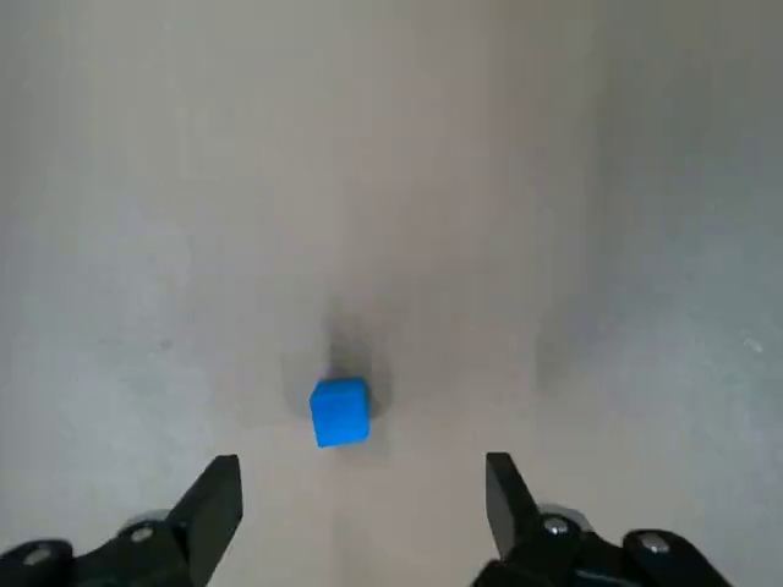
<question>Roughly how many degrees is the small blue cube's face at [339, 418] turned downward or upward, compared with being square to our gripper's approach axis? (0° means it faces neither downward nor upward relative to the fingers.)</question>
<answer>5° upward.</answer>
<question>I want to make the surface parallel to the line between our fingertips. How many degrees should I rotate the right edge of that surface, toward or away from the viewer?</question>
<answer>Turn it 4° toward the viewer.</answer>
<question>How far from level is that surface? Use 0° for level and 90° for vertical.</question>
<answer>5°.</answer>
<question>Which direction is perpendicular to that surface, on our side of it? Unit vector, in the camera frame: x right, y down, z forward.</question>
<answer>[0.06, 0.02, -1.00]</answer>
